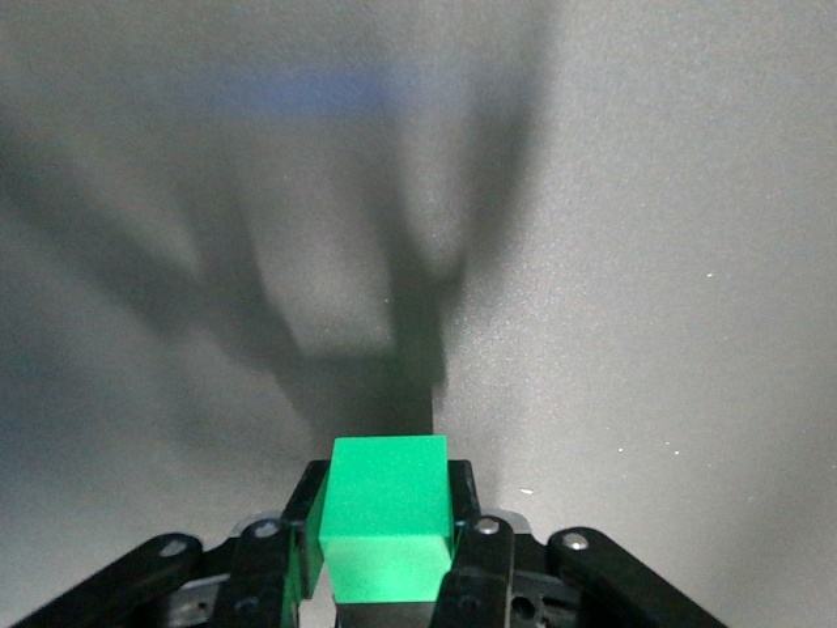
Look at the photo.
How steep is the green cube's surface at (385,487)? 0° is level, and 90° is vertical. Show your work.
Normal (right, down, forward): x=-0.04, y=-0.81, z=-0.59
Up: x=0.02, y=0.56, z=-0.83
Result: 88°.
